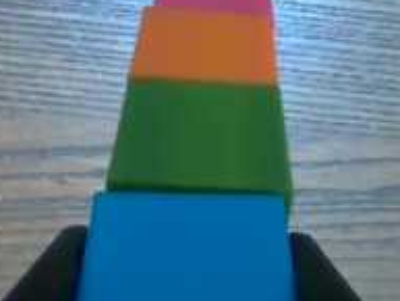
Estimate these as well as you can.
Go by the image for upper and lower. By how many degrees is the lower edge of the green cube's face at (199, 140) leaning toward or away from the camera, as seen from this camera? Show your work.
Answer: Normal (right, down, forward): x=0.06, y=-0.75, z=-0.66
Result: toward by 50°
